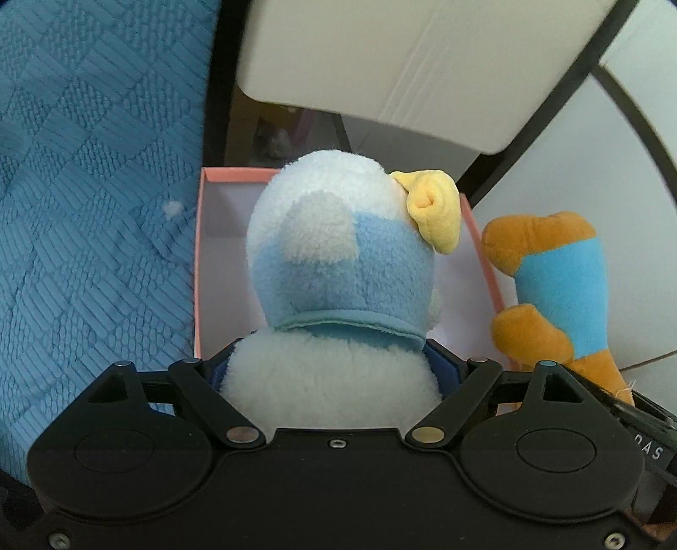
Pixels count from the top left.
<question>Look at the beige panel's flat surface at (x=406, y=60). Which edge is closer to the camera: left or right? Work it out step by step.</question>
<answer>Normal (right, down, forward): (0.18, 0.88, -0.44)
Result: left</answer>
